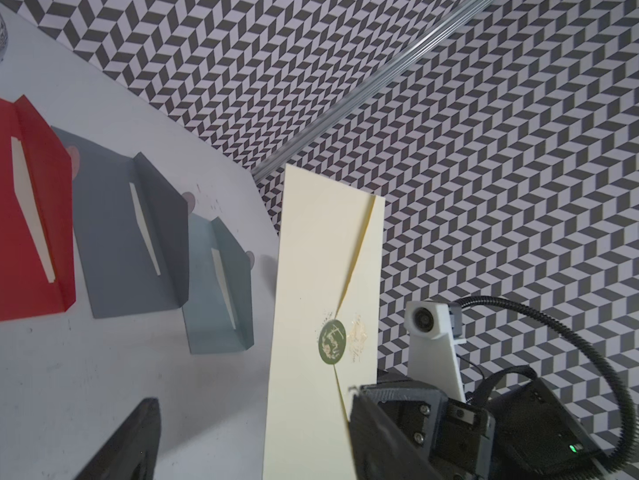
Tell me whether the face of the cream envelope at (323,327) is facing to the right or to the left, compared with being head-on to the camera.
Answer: right
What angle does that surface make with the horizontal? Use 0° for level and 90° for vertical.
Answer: 44°
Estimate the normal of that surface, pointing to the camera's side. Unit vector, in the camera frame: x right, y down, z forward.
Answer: (0.66, -0.03, -0.75)
